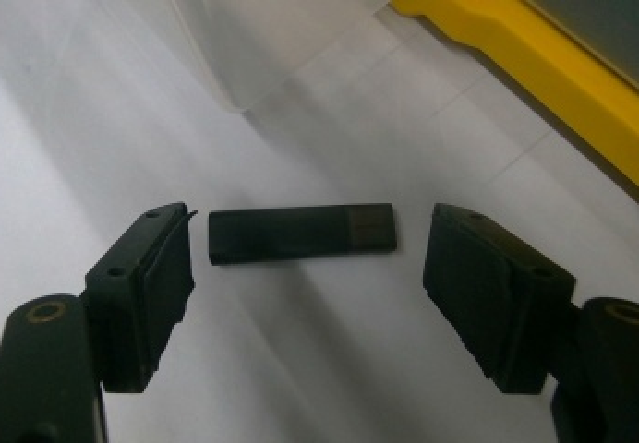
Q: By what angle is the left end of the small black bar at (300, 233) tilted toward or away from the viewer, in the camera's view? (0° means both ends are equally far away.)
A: 0 degrees
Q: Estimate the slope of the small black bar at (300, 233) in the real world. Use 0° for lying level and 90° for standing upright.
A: 1 degree
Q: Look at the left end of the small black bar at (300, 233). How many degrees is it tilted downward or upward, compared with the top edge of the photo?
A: 3 degrees down
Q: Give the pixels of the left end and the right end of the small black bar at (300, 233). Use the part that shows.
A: (208, 237) and (395, 228)
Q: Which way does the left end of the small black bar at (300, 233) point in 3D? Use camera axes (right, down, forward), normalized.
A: (-1.00, 0.05, -0.05)
